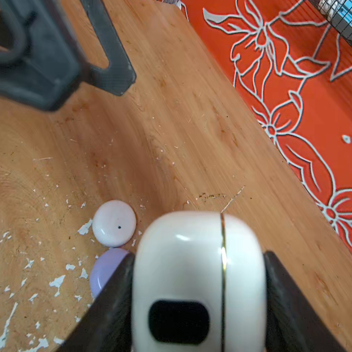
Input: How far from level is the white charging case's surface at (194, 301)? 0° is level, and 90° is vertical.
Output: 50°
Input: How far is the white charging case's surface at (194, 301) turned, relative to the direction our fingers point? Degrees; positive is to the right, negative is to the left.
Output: -1
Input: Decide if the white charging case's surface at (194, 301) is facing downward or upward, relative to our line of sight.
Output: down
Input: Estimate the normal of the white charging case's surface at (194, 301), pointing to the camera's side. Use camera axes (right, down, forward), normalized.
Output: (-0.10, 0.11, -0.99)
